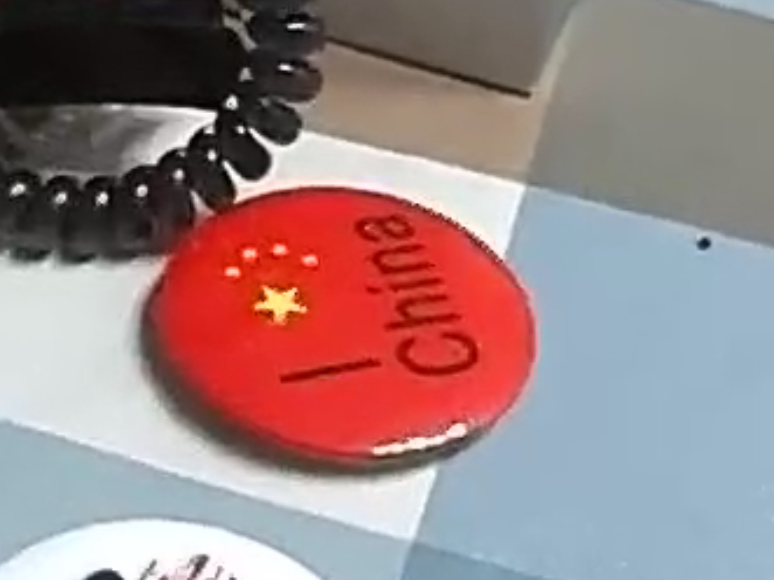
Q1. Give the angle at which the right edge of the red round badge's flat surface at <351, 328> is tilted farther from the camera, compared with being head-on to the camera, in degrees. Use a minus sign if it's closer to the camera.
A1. 10

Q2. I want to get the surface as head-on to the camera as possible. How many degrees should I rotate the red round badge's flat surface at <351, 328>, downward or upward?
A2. turn it 43 degrees downward

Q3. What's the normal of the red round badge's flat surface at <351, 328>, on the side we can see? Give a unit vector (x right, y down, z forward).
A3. [0.14, -0.70, -0.70]

